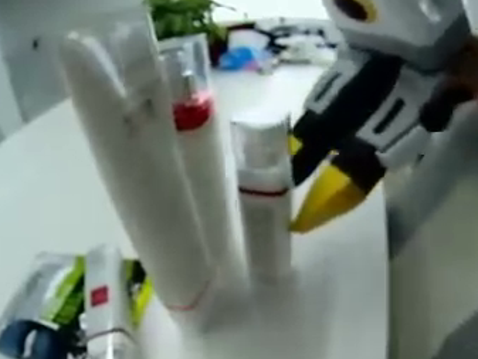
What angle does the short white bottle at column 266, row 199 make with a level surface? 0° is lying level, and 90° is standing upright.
89°
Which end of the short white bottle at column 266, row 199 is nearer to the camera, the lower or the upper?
upper
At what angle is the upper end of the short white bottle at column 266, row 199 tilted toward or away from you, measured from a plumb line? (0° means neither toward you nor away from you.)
0°
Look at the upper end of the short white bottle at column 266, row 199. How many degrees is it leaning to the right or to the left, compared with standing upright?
left by 1°
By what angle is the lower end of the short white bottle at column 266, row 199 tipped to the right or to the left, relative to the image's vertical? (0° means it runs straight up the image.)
right by 4°
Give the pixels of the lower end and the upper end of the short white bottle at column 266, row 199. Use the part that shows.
column 272, row 284 and column 259, row 115
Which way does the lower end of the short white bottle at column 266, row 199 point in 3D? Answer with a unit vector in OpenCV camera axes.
x=0.12, y=0.84, z=0.52
